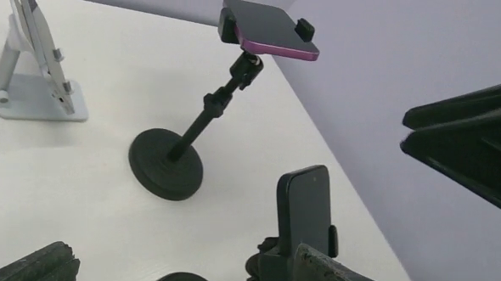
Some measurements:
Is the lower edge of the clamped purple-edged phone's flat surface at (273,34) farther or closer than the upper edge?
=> Closer
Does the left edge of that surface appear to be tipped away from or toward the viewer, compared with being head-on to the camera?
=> Toward
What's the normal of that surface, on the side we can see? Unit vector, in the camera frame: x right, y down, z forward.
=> x=0.27, y=-0.82, z=-0.50
